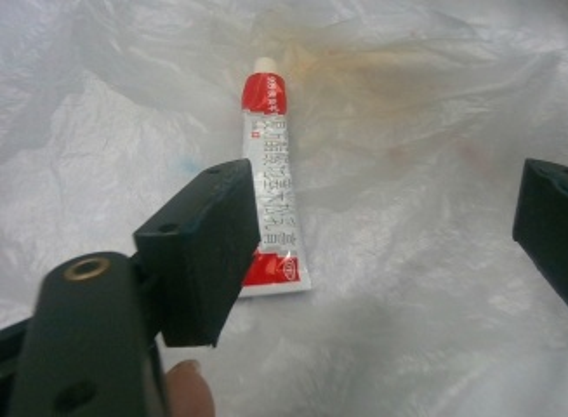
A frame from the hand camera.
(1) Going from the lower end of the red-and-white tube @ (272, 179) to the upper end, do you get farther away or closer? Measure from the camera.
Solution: farther away
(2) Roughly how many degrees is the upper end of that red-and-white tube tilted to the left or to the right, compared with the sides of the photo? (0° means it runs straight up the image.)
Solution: left by 6 degrees
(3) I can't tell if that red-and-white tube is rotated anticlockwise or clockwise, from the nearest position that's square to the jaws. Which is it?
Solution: anticlockwise
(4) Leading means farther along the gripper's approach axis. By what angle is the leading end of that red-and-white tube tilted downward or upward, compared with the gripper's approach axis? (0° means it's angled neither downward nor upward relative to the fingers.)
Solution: up by 47 degrees
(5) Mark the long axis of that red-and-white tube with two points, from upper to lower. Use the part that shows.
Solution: (258, 58) and (285, 293)
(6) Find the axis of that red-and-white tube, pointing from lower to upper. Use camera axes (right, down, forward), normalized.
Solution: x=-0.11, y=-0.88, z=0.46
